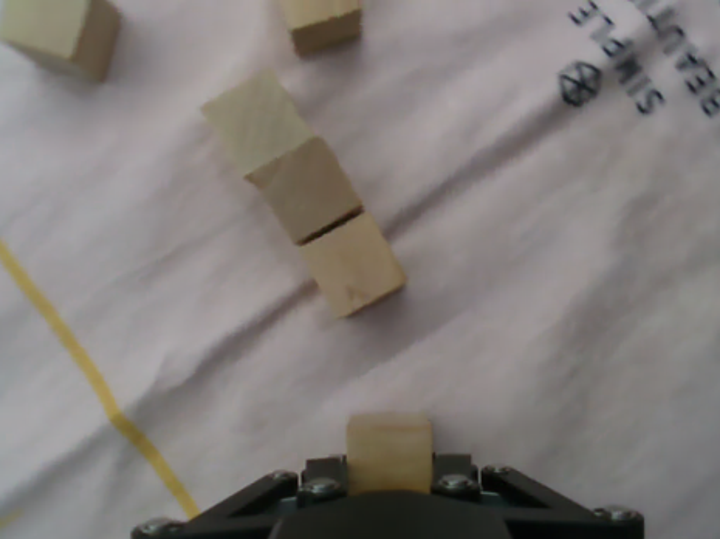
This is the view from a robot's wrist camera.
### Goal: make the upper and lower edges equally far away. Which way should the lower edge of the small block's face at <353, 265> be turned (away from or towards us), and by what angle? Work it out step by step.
Normal (right, down, forward): x=-0.02, y=-0.06, z=-1.00
Result: Turn it 3° away from us

